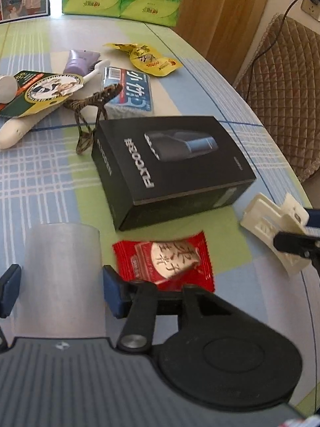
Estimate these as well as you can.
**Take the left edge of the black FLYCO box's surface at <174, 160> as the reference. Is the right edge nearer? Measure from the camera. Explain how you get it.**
Normal (right, down, forward): x=0.34, y=-0.45, z=-0.82
Result: No.

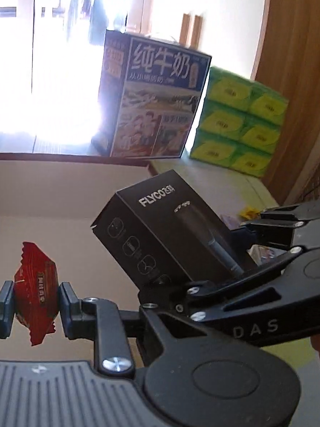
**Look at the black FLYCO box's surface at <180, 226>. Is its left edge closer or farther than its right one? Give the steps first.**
Normal (right, down, forward): x=0.45, y=-0.60, z=-0.66
Result: Closer.

